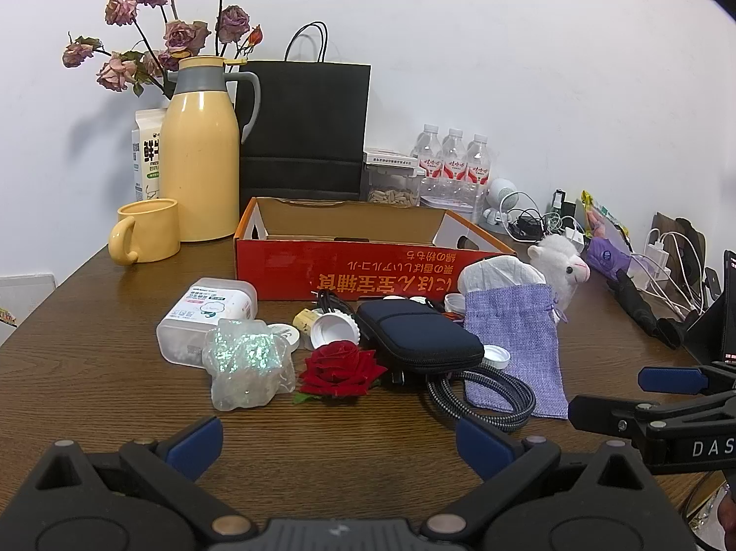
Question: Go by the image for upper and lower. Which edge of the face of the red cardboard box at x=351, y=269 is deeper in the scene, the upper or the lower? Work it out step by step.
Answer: Normal (right, down, forward): [0.20, 0.43, -0.88]
Result: Lower

